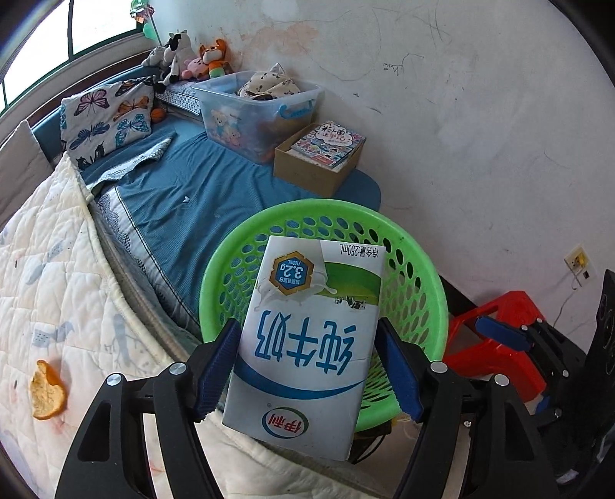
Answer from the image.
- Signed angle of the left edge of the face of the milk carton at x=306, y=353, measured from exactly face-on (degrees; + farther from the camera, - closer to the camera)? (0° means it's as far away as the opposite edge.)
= 9
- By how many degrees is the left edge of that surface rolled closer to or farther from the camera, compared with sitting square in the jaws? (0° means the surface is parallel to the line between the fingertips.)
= farther by 9°
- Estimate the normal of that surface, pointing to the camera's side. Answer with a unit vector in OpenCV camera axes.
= (-0.15, -0.48, -0.86)
